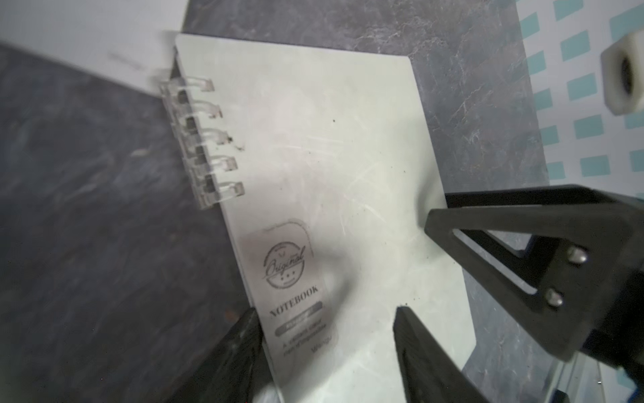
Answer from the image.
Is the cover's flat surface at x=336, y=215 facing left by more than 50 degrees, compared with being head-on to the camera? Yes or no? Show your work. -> Normal (right, down, forward): x=0.53, y=-0.05, z=-0.85
Result: No.
